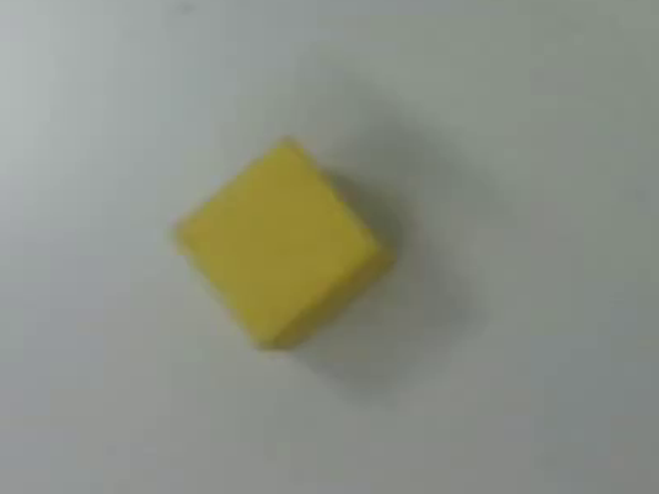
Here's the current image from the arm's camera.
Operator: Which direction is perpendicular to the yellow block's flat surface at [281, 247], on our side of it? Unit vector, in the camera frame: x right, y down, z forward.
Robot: x=-0.17, y=-0.16, z=-0.97
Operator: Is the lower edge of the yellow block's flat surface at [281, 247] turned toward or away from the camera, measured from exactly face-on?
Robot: Toward
